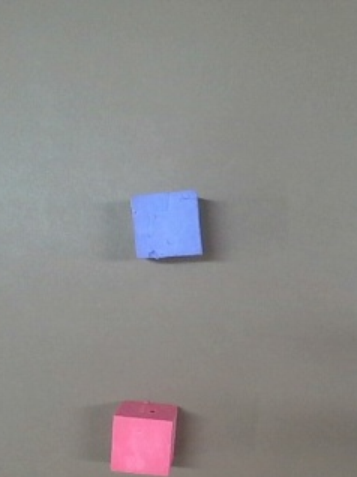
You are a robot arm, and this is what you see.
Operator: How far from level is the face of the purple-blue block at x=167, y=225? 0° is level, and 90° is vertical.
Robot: 1 degree.
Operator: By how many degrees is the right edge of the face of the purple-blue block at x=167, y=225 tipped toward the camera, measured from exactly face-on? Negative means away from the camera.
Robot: 5
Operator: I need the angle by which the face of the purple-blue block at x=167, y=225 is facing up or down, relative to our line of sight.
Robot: Up by 3 degrees.
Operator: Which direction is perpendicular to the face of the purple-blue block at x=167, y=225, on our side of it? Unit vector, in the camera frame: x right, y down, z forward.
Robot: x=-0.06, y=-0.02, z=-1.00
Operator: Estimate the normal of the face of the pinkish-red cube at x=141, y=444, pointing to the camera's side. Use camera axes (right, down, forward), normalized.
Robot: x=-0.11, y=-0.05, z=-0.99
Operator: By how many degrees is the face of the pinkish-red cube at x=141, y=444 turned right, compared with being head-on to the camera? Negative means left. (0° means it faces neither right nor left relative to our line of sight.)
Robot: -10
